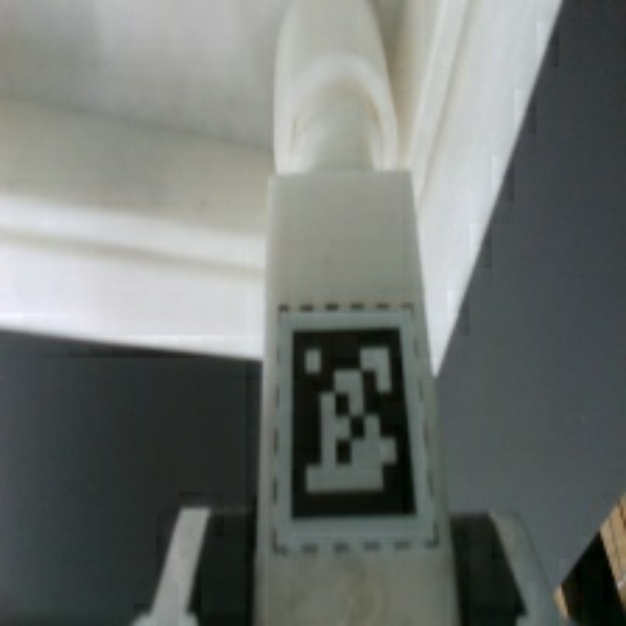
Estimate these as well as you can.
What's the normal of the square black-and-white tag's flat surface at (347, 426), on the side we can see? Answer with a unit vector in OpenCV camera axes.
x=0.02, y=-0.45, z=-0.89
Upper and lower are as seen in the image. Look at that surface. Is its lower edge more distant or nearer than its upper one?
nearer
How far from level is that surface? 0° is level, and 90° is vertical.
74 degrees
